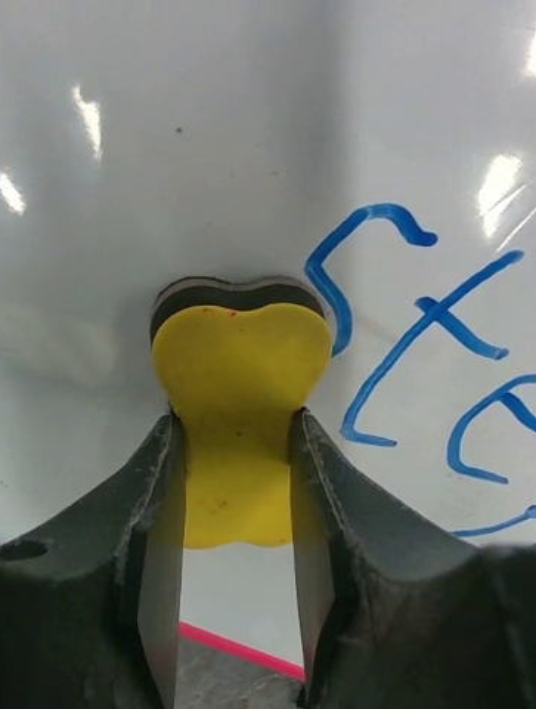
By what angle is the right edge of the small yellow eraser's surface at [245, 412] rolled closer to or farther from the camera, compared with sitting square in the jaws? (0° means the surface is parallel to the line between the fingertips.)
5 deg farther
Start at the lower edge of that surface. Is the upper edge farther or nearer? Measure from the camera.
nearer
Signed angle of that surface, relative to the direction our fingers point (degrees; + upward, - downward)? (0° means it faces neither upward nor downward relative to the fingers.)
25
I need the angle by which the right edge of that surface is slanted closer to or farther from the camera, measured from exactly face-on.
6 deg farther
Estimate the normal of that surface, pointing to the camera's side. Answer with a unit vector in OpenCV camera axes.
x=0.12, y=0.44, z=-0.89
